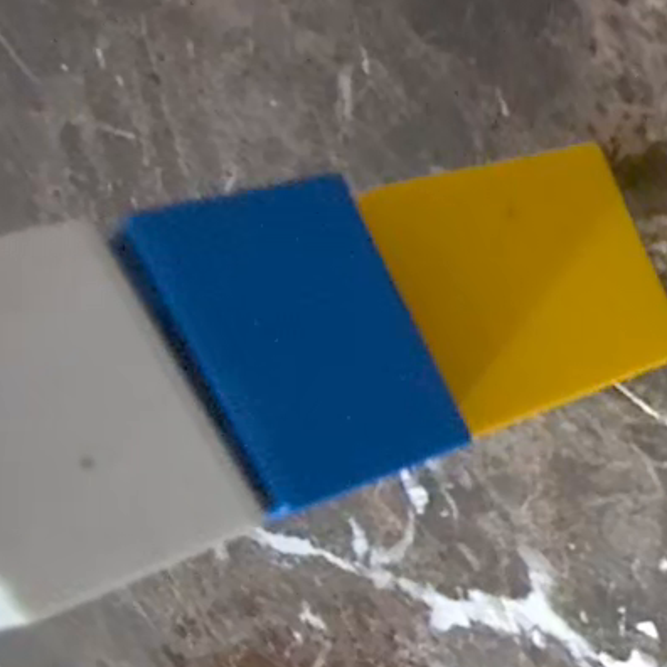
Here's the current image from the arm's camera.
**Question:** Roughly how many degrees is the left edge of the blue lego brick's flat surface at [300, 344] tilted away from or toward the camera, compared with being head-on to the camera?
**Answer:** 22° toward

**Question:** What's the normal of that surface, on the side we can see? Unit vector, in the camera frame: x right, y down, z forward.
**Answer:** [0.38, -0.17, -0.91]

